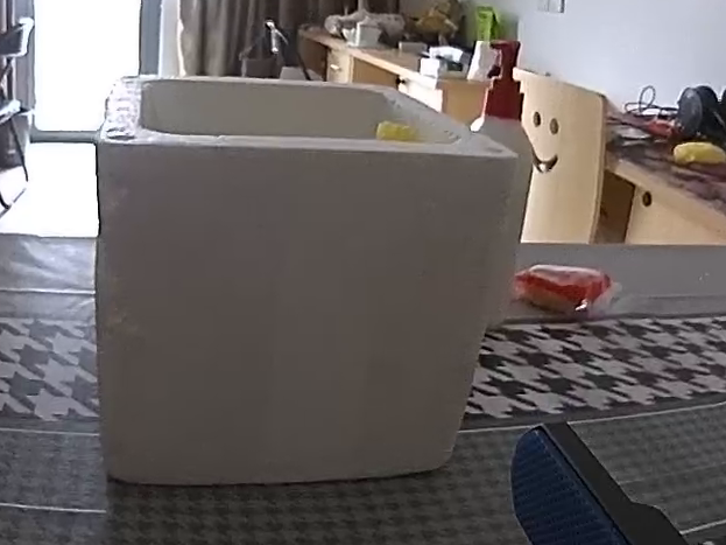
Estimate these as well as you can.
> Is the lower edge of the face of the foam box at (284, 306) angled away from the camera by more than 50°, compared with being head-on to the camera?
Nope
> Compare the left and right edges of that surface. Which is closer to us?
The left edge
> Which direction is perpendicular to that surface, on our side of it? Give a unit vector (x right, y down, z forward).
x=0.30, y=0.41, z=-0.86
